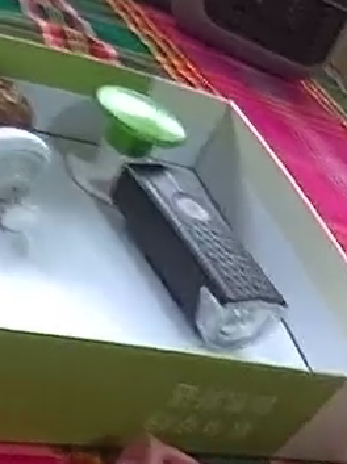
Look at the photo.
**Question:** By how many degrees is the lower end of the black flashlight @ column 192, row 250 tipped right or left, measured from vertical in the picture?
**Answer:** Right by 35°.

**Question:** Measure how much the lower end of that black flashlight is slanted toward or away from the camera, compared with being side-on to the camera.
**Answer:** Toward the camera by 35°.

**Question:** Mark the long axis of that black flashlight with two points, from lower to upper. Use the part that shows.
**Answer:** column 254, row 343 and column 126, row 161

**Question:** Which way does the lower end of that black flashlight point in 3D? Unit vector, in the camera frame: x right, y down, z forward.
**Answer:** x=0.47, y=0.66, z=-0.59

